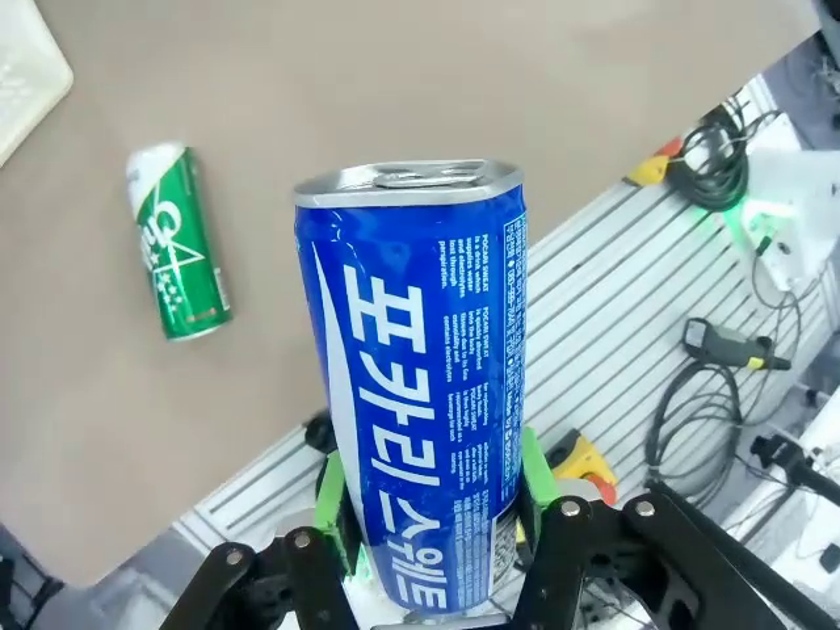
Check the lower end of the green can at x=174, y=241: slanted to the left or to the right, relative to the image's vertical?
right
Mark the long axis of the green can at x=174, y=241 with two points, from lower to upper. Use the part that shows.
x=201, y=335 and x=153, y=146
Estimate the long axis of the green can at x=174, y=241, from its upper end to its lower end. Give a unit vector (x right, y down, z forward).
x=0.21, y=0.95, z=0.25
